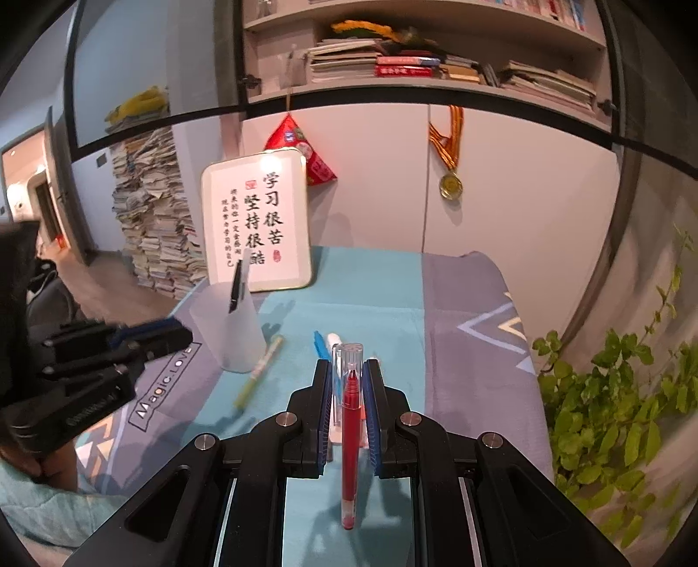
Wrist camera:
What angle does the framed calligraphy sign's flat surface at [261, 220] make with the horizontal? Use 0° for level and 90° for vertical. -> 65 deg.
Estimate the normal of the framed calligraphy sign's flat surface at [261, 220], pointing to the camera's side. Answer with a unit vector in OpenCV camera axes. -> (0.04, 0.16, -0.99)
